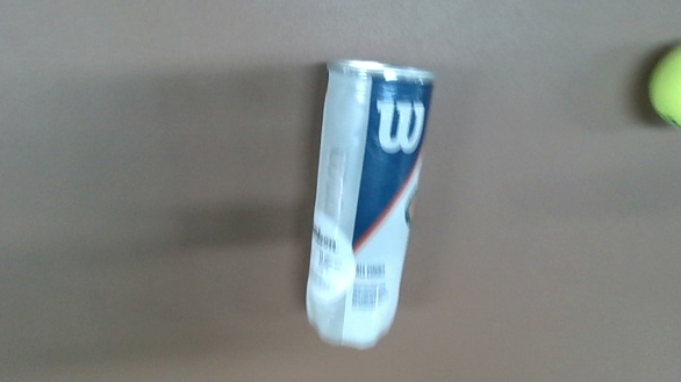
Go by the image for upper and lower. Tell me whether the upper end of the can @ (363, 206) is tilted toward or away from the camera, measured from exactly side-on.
toward
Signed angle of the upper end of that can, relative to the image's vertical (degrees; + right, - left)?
7
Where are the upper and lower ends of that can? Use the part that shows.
(380, 62) and (346, 346)
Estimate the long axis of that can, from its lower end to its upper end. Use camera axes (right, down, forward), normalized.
x=0.09, y=-0.94, z=-0.32
